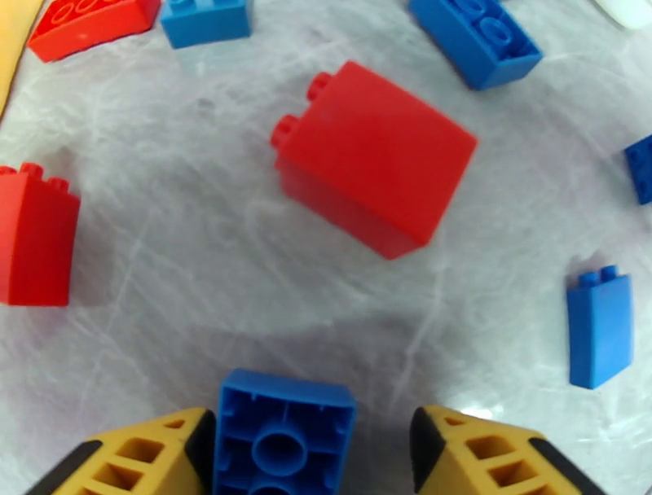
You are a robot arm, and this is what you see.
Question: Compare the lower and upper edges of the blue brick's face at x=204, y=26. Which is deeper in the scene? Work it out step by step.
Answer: Normal (right, down, forward): x=0.07, y=0.98, z=-0.17
Result: The lower edge.

